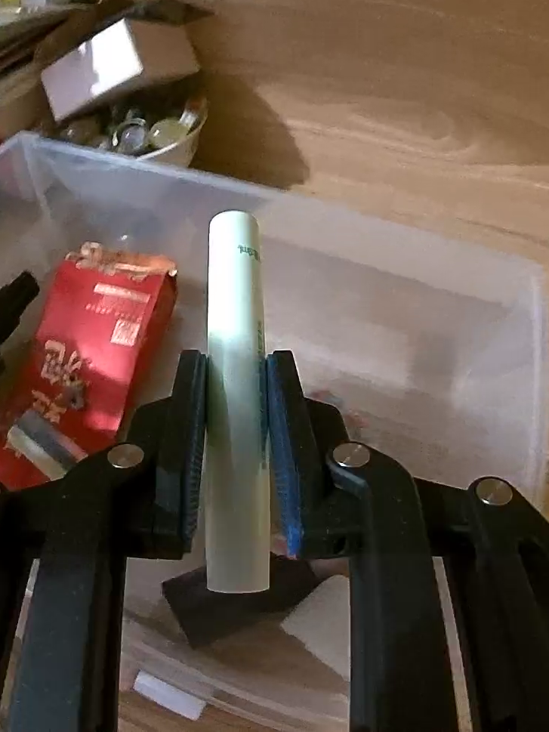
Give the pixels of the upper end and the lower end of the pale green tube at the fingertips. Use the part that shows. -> (233, 211) and (238, 593)
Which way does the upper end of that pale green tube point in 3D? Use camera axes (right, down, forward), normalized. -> (-0.05, -0.95, 0.30)
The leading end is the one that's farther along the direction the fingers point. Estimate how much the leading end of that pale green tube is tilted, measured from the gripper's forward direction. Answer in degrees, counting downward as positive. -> -43
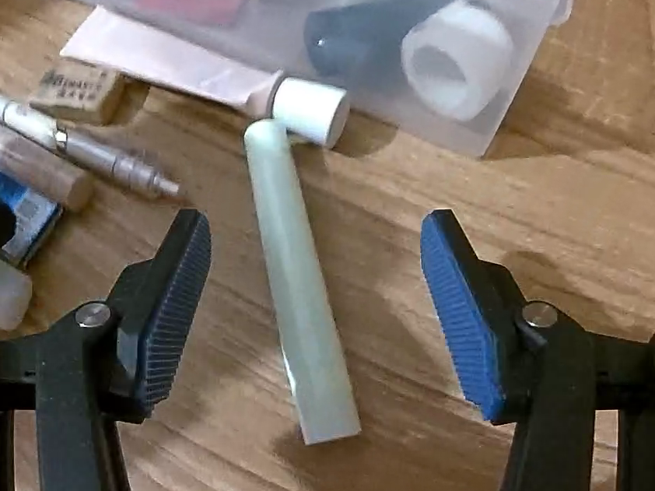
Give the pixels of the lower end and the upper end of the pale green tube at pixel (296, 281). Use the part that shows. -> (334, 439) and (263, 119)
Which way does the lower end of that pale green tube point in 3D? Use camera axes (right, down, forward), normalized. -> (0.23, 0.89, -0.40)
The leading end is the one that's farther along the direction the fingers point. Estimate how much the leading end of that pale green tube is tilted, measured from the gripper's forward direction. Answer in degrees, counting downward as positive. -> -34
